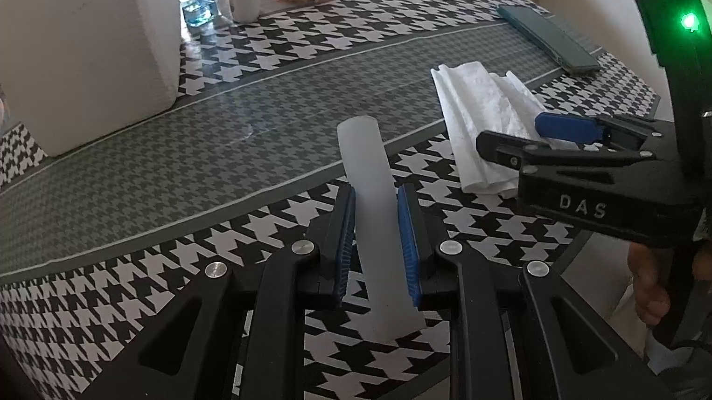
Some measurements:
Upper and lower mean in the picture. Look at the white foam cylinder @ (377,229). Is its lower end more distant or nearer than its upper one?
nearer
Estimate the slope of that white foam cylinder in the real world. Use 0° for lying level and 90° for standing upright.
10 deg
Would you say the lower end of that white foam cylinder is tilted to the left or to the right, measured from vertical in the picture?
to the right
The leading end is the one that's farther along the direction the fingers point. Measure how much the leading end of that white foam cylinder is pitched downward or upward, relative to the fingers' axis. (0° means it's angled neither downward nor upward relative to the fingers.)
41 deg upward
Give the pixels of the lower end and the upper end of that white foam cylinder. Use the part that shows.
(397,340) and (358,116)
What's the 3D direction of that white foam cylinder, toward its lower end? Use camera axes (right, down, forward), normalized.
(0.13, 0.94, -0.31)
